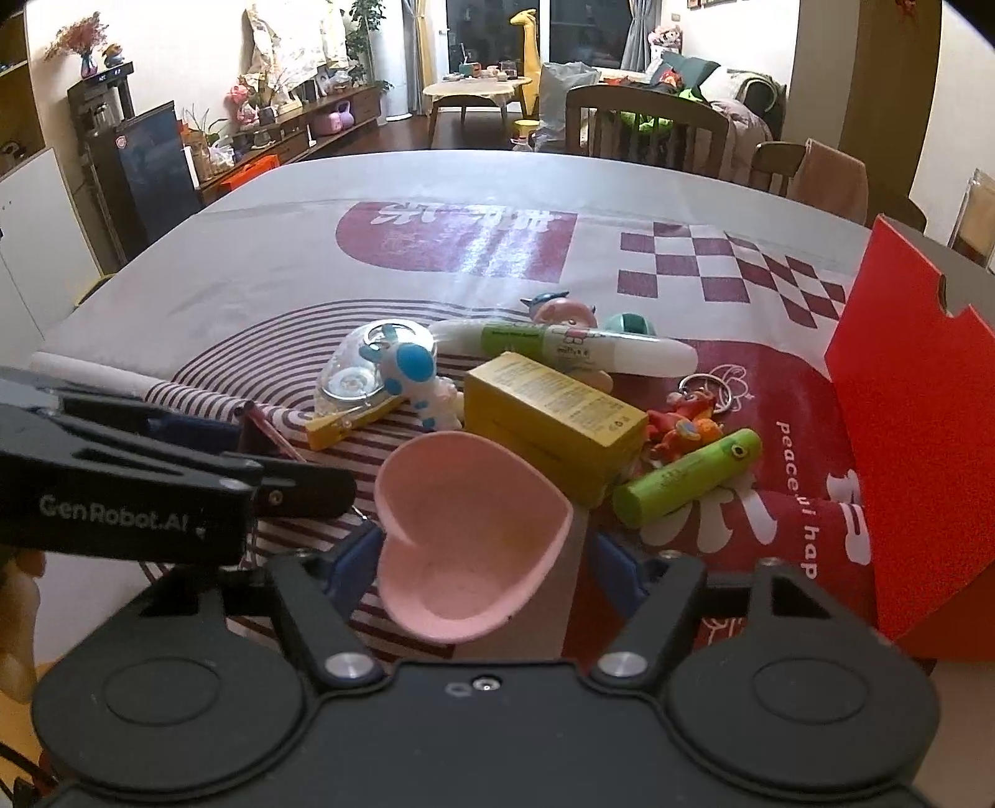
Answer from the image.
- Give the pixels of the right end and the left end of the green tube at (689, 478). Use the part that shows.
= (760, 439) and (616, 515)
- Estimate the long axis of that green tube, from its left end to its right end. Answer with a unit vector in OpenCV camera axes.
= (0.88, -0.24, 0.42)
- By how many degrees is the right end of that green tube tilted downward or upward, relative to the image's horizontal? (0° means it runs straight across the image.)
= up by 28 deg
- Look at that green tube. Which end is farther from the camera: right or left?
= right
